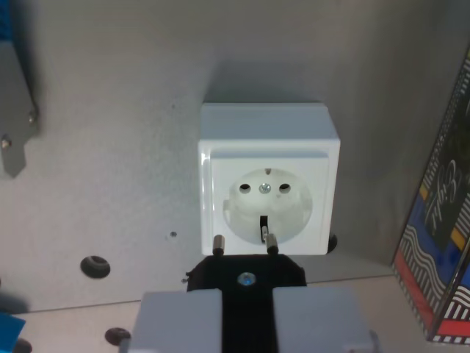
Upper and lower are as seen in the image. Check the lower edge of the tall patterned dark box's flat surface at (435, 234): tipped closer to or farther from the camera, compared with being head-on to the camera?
Closer

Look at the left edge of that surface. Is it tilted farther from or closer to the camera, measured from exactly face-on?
Farther

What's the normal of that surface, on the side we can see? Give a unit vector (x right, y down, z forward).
x=-0.99, y=-0.11, z=-0.06

